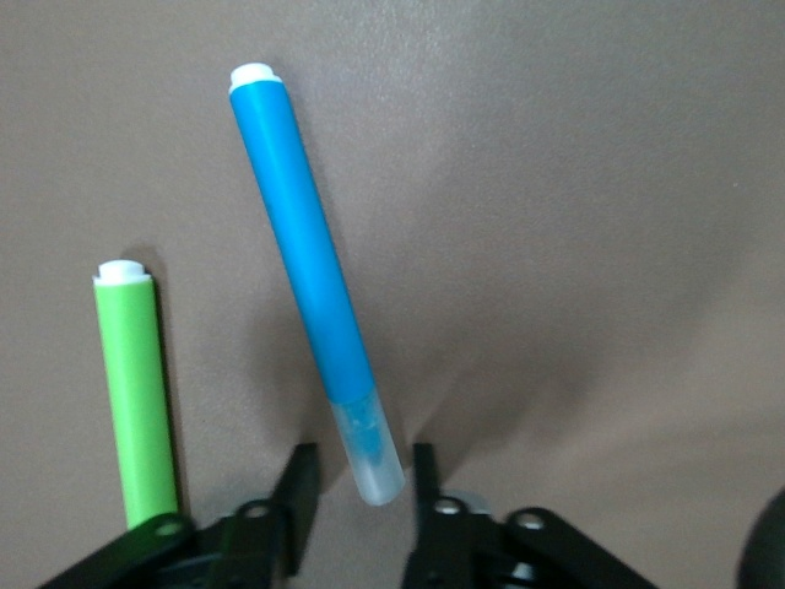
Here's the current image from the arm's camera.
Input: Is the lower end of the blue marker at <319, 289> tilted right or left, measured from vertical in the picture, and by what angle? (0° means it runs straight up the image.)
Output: Right by 17°.
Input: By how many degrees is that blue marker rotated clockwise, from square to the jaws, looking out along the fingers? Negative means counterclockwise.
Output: -15
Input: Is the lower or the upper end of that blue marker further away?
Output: Lower.
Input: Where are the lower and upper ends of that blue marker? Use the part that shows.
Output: <386, 502> and <249, 63>
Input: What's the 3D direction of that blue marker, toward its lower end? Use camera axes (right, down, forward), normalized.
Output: x=0.27, y=0.95, z=0.17
